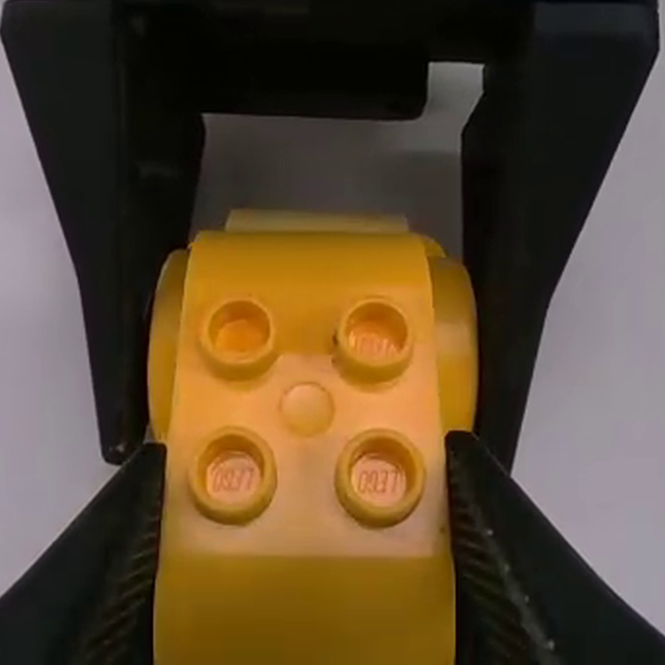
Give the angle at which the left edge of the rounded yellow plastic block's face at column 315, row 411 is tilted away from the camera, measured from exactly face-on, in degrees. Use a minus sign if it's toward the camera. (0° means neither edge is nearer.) -1
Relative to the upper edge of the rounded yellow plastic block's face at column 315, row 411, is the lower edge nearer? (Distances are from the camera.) Yes
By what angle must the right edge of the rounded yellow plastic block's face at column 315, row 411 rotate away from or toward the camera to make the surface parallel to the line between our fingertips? 0 degrees
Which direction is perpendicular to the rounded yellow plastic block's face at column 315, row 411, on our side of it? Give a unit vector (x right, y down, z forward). [0.03, -0.39, -0.92]
